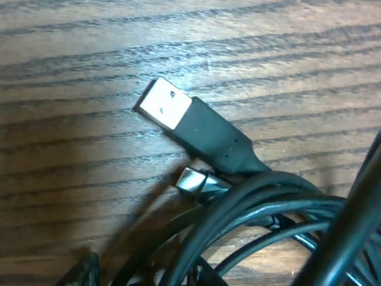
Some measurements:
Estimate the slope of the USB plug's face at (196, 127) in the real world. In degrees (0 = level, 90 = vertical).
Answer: 5 deg
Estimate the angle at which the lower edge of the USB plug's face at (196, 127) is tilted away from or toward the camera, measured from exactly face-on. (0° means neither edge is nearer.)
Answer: 5 deg toward
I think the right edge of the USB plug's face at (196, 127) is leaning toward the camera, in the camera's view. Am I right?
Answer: no
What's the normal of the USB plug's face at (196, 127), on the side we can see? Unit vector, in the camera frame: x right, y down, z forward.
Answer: (0.28, -0.03, -0.96)
